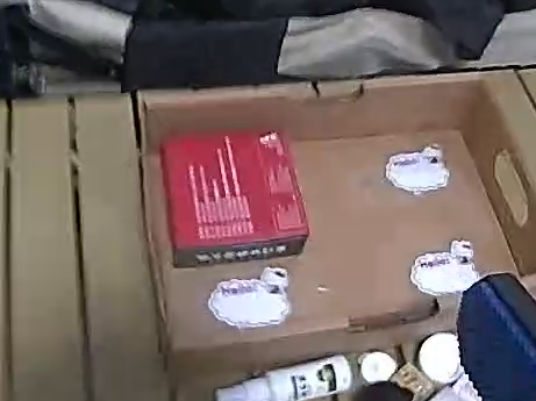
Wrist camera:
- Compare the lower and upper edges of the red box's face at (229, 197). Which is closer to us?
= Lower
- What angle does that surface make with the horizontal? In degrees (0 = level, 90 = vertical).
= 2°
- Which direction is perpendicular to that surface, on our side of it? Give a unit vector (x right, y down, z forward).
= [0.15, -0.52, -0.84]
